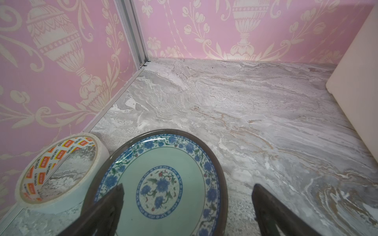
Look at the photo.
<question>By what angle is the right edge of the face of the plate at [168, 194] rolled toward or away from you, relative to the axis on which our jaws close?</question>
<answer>5 deg toward</answer>
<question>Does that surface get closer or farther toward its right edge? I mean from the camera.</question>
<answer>Closer</answer>
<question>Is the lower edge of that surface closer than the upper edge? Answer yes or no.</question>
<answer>Yes</answer>
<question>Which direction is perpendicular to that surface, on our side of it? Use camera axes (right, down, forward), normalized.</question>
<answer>(-0.08, -0.68, -0.73)</answer>
